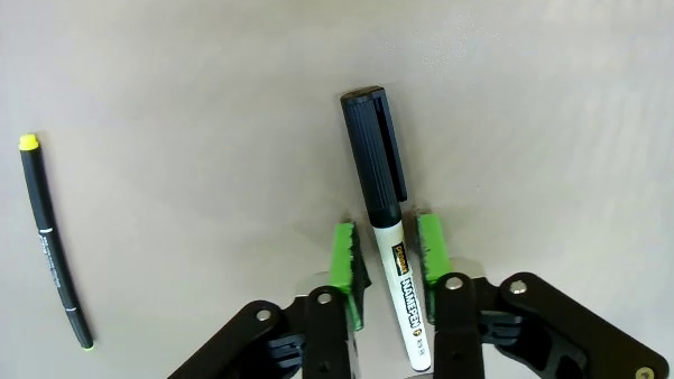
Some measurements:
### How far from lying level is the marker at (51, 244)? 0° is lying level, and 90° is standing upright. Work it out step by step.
Ends: lower (89, 349); upper (29, 134)
Axis, upper to lower (right, down, forward): (-0.06, 0.91, 0.42)
Up: (-0.06, 0.40, -0.91)
Result: 1 degree

